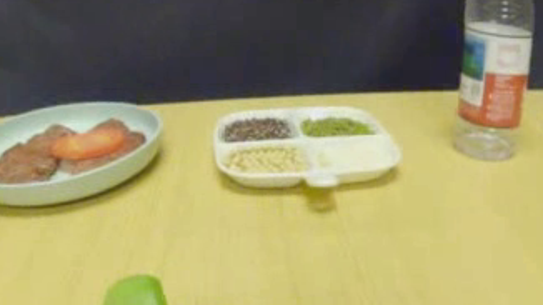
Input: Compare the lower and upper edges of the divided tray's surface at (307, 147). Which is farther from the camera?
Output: the upper edge
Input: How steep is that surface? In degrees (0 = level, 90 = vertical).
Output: 2°
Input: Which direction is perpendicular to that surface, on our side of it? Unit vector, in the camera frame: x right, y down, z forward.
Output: (-0.01, -0.90, -0.45)
